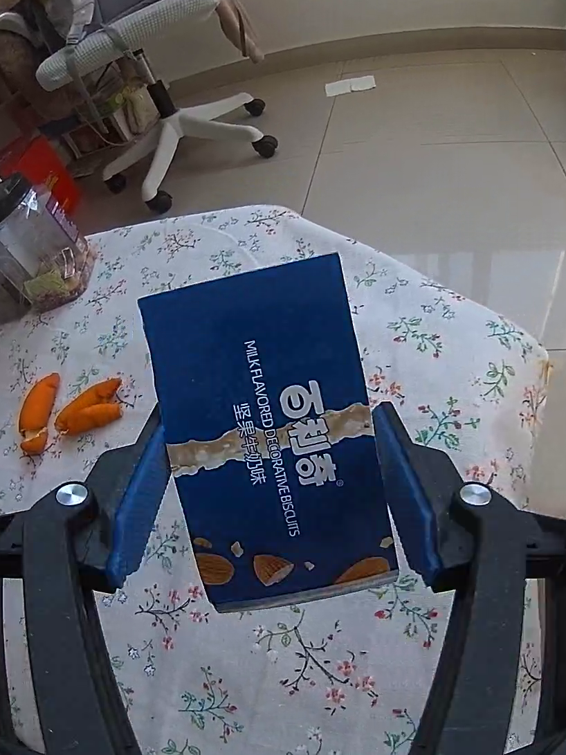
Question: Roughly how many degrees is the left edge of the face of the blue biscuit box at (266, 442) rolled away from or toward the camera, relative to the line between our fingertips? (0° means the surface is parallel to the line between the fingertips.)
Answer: away from the camera by 3 degrees

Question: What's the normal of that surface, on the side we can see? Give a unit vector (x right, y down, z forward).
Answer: (-0.03, 0.05, -1.00)

